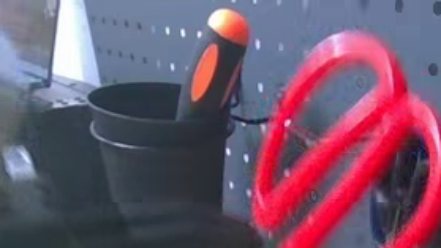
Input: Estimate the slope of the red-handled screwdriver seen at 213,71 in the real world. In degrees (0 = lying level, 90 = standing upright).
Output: 58 deg.
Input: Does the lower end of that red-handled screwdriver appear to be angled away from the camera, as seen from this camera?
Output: Yes.
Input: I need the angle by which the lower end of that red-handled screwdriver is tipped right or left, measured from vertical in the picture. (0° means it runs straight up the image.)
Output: Left by 22 deg.
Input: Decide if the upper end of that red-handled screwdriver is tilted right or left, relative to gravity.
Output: Right.
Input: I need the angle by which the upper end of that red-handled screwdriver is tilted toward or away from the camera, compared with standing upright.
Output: Toward the camera by 16 deg.
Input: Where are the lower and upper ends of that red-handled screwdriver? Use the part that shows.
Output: 191,126 and 237,13
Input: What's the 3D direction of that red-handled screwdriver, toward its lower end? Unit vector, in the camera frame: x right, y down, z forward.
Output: [-0.39, 0.82, 0.41]
